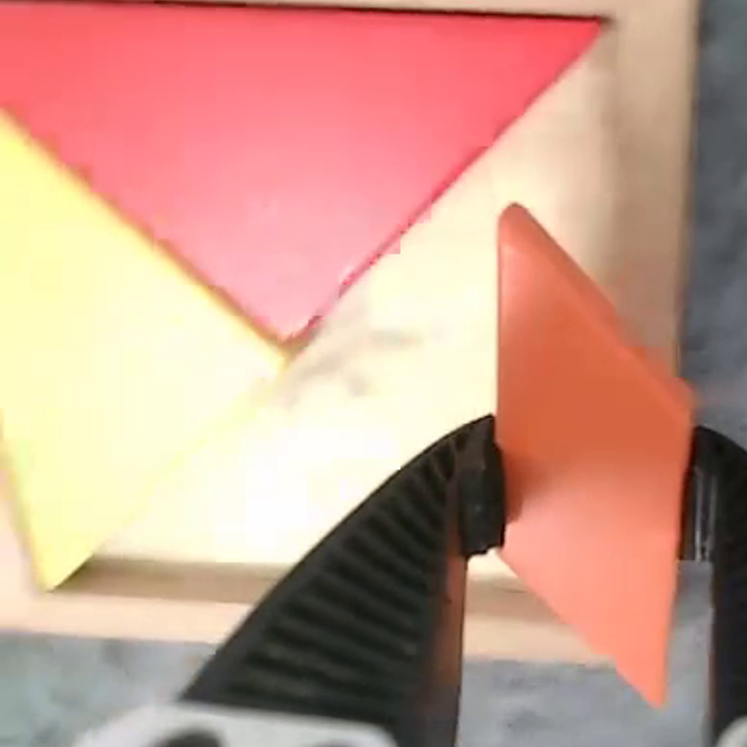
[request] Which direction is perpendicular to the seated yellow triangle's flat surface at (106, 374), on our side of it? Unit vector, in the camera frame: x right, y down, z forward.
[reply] x=-0.28, y=0.45, z=-0.85
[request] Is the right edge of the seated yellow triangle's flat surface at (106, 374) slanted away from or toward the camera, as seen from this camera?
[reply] Toward the camera.
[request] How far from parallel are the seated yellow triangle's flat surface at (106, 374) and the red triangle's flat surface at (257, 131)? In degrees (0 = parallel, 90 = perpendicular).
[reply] 1 degree.
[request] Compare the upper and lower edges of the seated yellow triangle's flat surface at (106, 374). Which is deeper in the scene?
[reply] The lower edge.
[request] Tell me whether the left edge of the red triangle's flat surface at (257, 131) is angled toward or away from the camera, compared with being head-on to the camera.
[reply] Away from the camera.
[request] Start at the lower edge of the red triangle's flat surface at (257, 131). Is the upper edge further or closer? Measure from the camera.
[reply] Closer.
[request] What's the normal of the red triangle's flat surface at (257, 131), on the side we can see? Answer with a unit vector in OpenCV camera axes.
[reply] x=-0.27, y=0.46, z=-0.85
